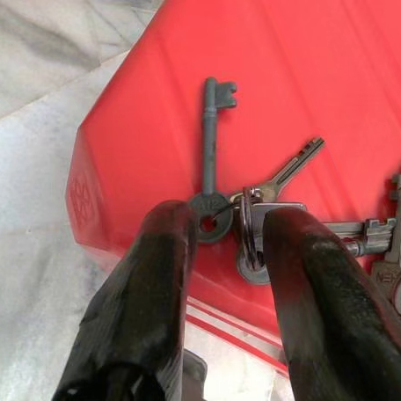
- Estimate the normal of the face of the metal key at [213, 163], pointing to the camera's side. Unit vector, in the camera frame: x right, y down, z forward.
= x=-0.02, y=-0.30, z=-0.95
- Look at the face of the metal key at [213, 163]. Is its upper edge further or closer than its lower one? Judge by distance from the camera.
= further
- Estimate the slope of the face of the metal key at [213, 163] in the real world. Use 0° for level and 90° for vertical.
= 4 degrees
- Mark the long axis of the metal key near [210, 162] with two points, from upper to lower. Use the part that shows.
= [212, 77] and [209, 242]
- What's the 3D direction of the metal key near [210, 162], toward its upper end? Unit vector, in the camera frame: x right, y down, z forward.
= x=0.03, y=-0.96, z=0.29
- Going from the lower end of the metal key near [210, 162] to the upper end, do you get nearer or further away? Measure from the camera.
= further away
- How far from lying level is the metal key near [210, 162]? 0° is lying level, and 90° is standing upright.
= 1 degree
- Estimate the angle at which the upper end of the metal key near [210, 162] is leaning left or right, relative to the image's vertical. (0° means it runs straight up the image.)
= 1 degree right
